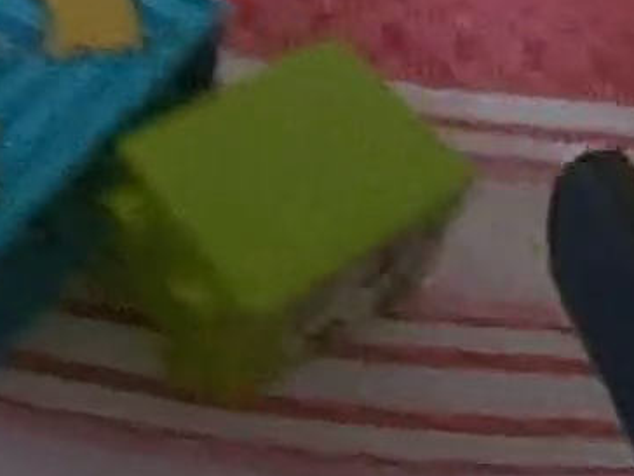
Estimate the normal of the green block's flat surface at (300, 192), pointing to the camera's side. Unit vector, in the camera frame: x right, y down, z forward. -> (0.17, -0.46, -0.87)
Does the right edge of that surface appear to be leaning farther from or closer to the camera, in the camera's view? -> farther
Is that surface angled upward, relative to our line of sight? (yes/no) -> yes
